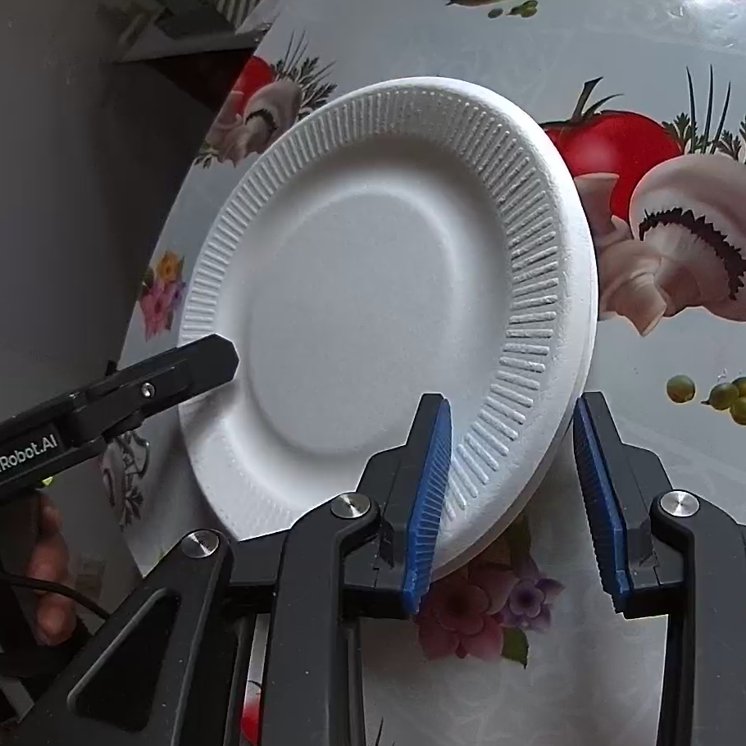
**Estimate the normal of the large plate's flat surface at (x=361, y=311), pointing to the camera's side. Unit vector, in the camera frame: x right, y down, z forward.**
(-0.67, -0.11, -0.74)

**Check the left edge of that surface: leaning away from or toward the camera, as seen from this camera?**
Away from the camera

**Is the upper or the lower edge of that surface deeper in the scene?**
The upper edge

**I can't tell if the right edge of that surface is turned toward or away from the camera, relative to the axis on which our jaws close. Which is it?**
Toward the camera

